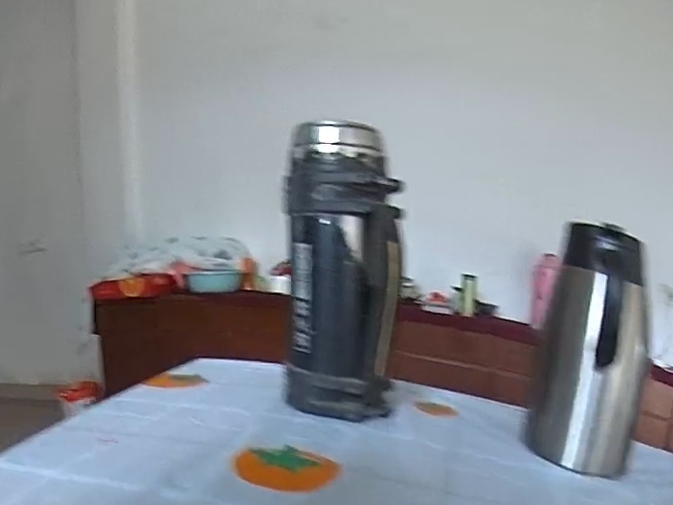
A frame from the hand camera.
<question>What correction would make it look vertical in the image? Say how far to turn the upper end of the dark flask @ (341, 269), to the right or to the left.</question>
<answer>Turn it 2 degrees left.</answer>
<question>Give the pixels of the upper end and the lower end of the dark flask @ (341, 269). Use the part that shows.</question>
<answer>(344, 121) and (331, 419)</answer>
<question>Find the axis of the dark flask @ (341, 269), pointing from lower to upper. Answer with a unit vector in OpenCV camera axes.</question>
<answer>[0.06, -1.00, 0.02]</answer>
